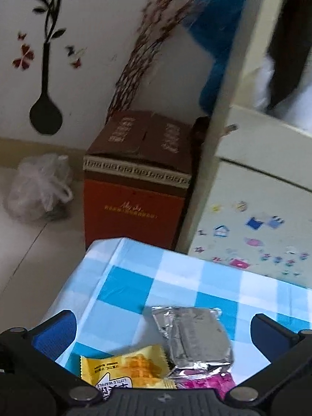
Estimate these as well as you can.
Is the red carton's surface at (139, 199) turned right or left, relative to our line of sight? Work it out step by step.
Normal (right, down, forward): [-0.12, 0.57, -0.82]
Result: Left
